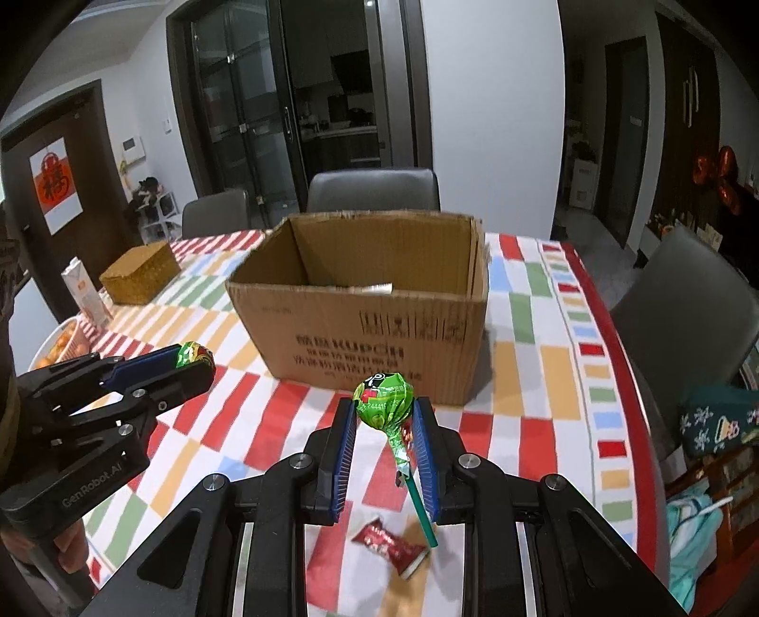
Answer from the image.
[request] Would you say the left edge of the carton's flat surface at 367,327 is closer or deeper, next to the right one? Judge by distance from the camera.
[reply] Deeper.
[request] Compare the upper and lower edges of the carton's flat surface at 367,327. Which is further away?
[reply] Lower.
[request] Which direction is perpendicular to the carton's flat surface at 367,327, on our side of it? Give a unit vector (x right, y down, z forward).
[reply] (-0.23, 0.67, -0.70)
